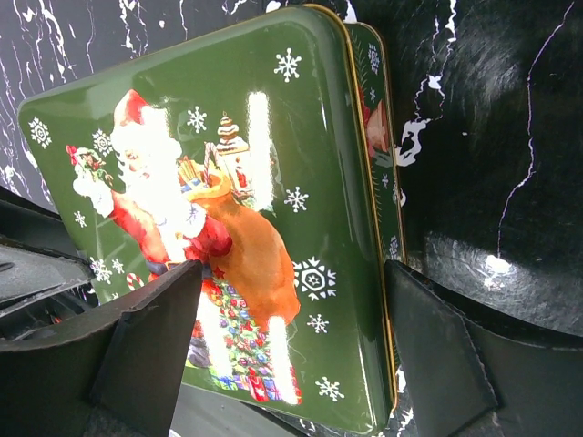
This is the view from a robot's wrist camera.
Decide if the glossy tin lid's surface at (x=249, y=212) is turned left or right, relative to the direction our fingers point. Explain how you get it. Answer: Normal (right, down, forward): (-0.43, 0.35, -0.83)
Fingers: (0.00, -0.76, 0.65)
Result: left
